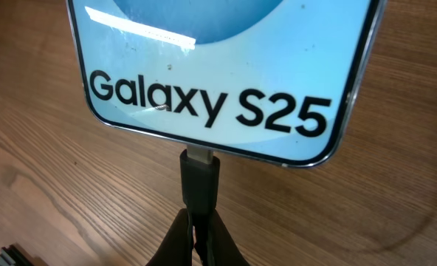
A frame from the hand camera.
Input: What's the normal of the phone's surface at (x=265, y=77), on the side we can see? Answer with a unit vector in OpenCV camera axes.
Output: x=-0.24, y=0.36, z=-0.90
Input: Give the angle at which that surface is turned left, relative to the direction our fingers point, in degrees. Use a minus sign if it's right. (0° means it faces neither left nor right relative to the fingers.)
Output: 18
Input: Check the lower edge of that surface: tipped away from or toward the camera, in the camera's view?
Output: away
